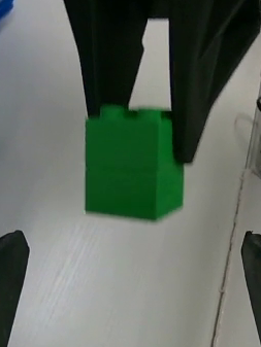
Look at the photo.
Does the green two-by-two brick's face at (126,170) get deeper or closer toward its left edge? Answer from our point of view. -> Deeper
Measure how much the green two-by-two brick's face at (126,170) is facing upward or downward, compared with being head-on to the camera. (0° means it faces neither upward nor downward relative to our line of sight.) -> Downward by 7 deg
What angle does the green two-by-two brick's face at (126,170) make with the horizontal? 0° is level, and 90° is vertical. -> 65 deg
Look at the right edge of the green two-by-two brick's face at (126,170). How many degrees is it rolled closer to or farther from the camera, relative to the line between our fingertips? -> Closer to the camera by 19 deg
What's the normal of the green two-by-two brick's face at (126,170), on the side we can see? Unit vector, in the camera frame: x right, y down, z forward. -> x=-0.37, y=0.11, z=-0.92
